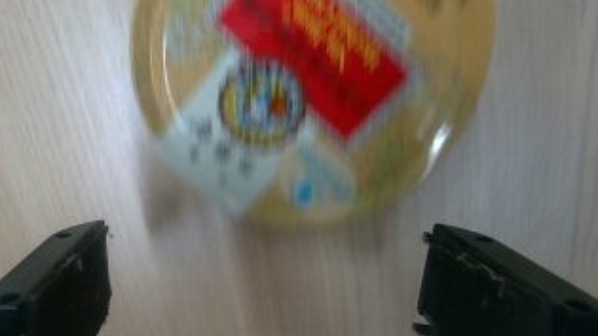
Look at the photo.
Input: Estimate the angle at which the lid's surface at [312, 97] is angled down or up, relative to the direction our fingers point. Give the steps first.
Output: Normal (right, down, forward): [0.07, 0.20, -0.98]
Fingers: [-0.18, -0.17, 0.97]
Result: down by 2 degrees
